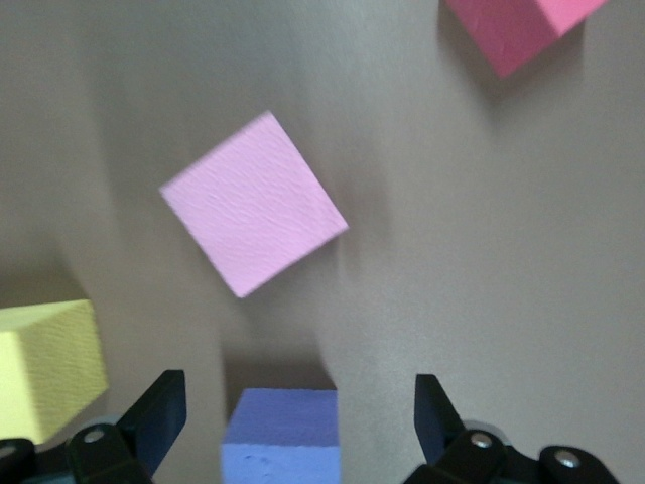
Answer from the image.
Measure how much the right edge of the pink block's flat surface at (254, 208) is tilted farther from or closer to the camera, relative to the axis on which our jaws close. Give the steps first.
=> Normal (right, down, forward): x=0.01, y=0.14, z=-0.99
Line between the fingertips: x=1.00, y=-0.02, z=-0.01
Result: farther from the camera by 1°
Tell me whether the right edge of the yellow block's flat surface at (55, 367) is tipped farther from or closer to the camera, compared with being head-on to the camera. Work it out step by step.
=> Normal (right, down, forward): x=0.99, y=-0.14, z=-0.04
Result: farther from the camera
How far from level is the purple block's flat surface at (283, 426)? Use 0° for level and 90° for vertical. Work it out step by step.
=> Normal (right, down, forward): x=0.02, y=-0.99, z=-0.11
Up: x=-0.01, y=0.11, z=-0.99
Result: 90°
